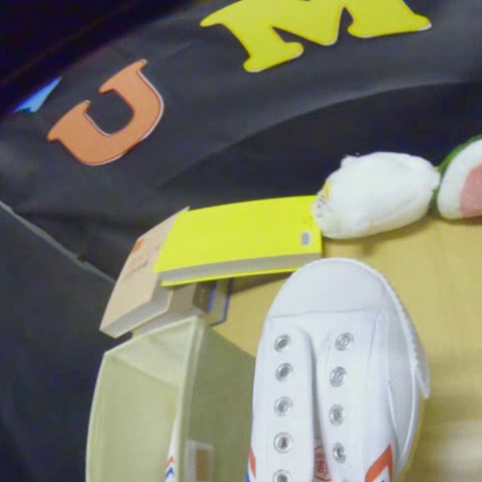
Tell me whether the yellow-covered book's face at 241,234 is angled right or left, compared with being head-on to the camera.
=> Left.
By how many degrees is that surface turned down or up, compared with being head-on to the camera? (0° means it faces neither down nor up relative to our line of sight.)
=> Up by 50°.
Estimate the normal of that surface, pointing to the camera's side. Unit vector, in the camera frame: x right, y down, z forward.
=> x=-0.22, y=-0.73, z=-0.64
